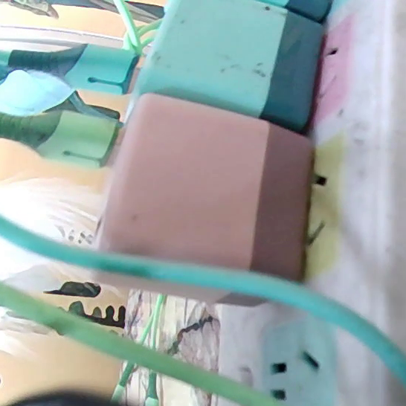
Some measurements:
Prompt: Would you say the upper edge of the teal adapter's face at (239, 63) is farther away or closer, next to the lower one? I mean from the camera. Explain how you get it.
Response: Normal (right, down, forward): (0.28, -0.33, -0.90)
Result: Farther away

